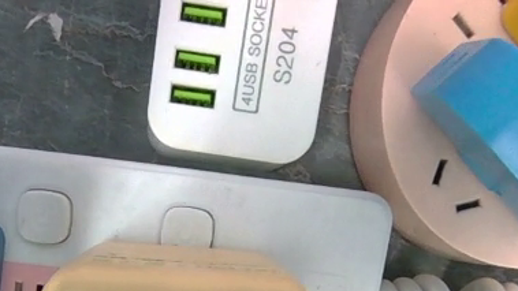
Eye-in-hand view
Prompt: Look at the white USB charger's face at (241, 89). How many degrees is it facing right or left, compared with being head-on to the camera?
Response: 7 degrees right

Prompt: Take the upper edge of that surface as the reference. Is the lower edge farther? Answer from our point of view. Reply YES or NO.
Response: NO

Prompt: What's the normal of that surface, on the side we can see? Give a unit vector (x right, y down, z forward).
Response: x=0.16, y=-0.09, z=-0.98

